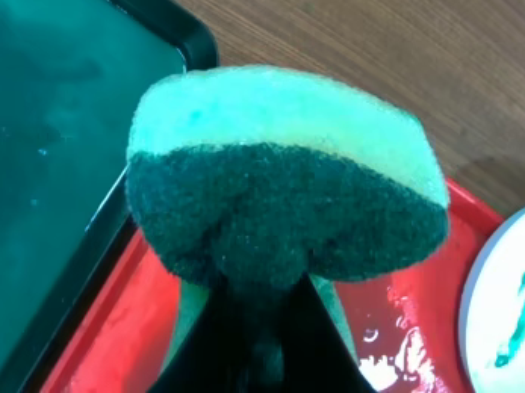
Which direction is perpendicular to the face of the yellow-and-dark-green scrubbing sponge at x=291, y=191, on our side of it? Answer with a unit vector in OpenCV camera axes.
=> (0.04, 0.70, -0.71)
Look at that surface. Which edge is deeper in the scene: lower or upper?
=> lower
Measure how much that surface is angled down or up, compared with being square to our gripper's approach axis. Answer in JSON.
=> {"direction": "down", "degrees": 10}
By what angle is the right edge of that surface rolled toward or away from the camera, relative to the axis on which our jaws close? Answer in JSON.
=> {"direction": "away", "degrees": 3}
